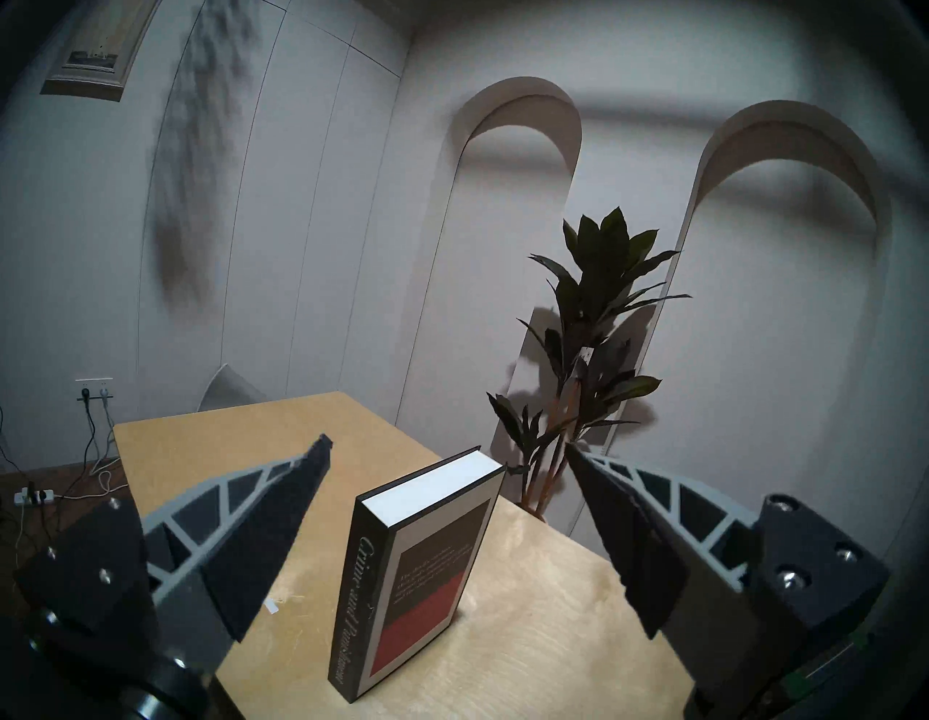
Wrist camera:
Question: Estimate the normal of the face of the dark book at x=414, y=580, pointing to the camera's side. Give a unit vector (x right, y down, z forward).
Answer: (0.76, 0.35, -0.56)

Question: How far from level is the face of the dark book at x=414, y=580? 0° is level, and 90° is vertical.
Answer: 90°

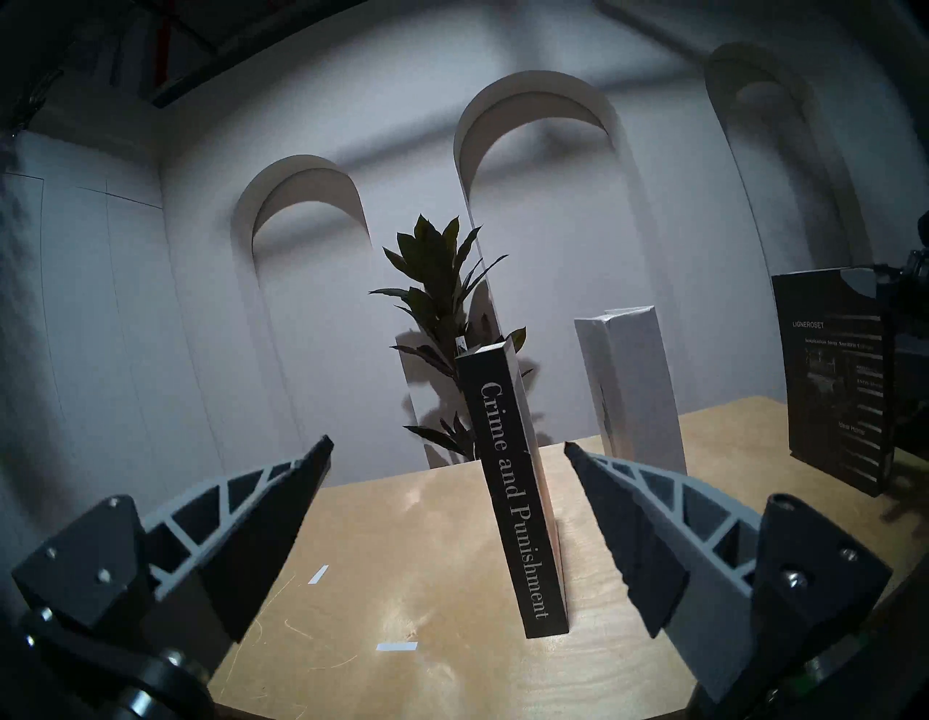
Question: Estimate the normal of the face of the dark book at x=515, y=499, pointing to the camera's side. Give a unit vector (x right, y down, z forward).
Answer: (-0.11, 0.10, -0.99)

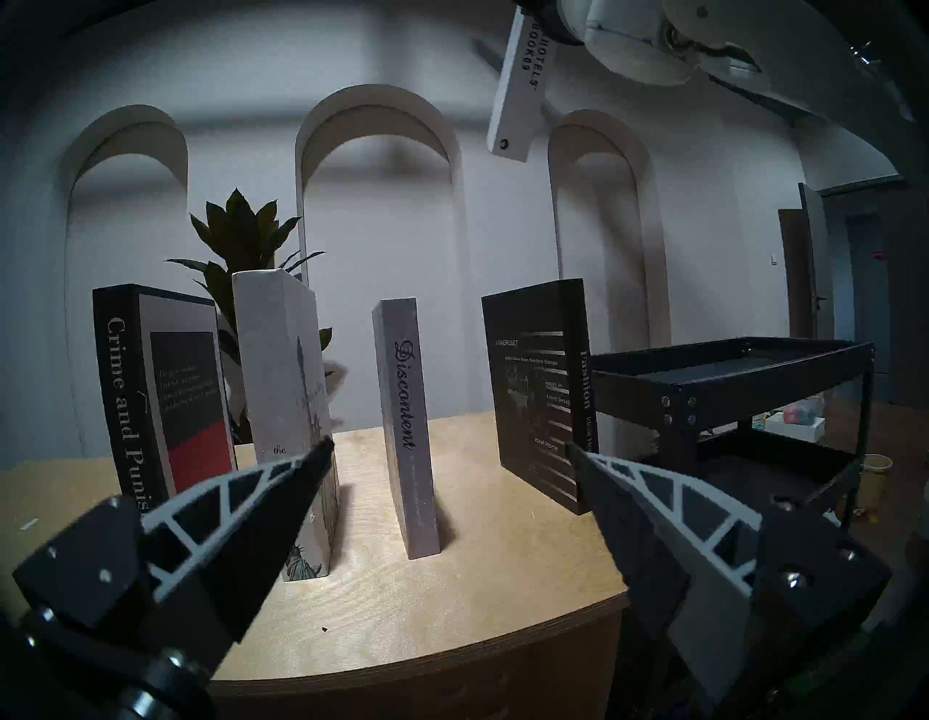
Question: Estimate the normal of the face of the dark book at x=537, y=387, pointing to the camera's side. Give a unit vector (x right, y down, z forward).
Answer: (-0.91, 0.16, -0.39)

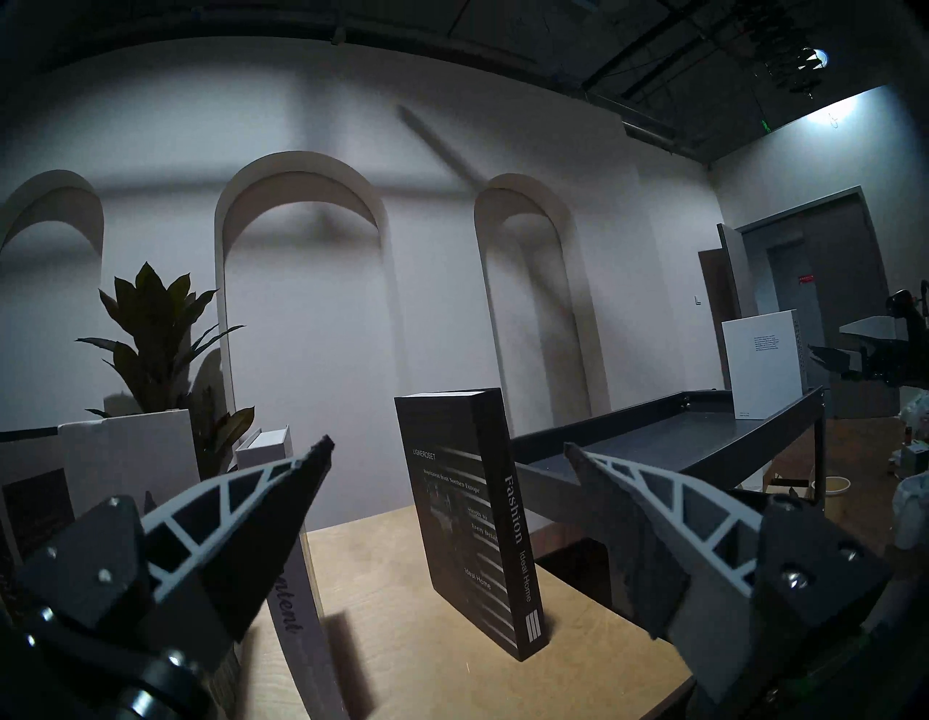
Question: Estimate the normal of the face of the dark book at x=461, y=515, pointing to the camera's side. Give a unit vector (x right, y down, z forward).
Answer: (-0.82, 0.15, -0.55)

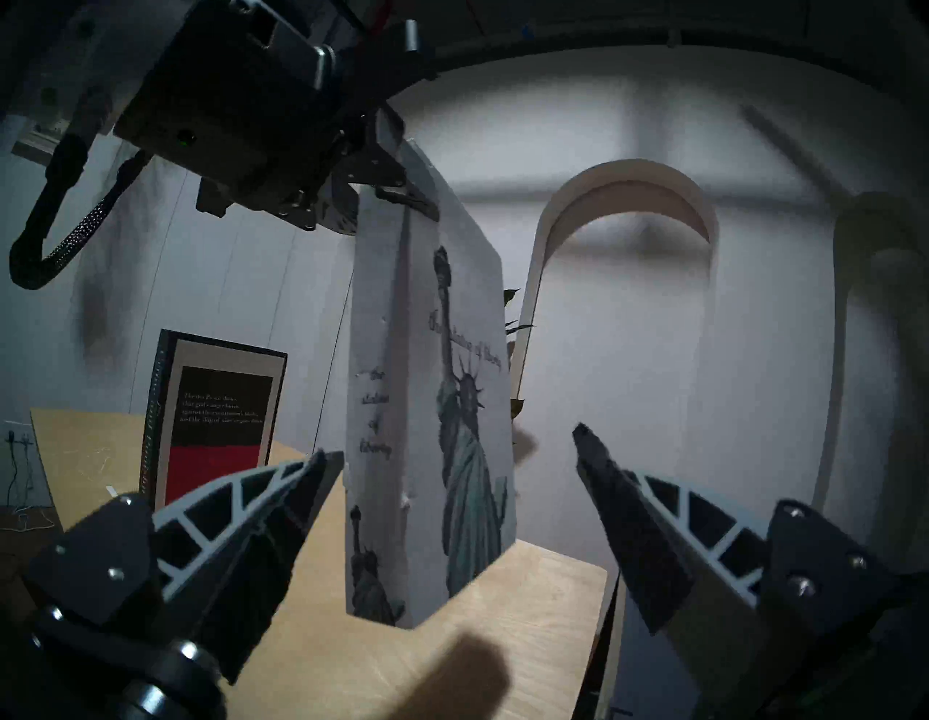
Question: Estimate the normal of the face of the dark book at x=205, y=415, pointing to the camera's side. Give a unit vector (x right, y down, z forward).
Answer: (0.87, 0.15, -0.48)

